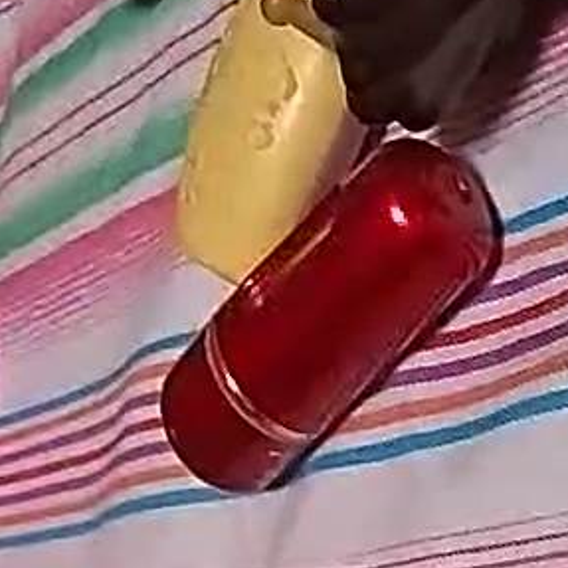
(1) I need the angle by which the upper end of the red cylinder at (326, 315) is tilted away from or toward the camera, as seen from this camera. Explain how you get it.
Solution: Ends: upper (469, 162); lower (192, 475)
Axis, lower to upper (right, down, forward): [0.61, -0.63, -0.49]
Result: 30 degrees toward.
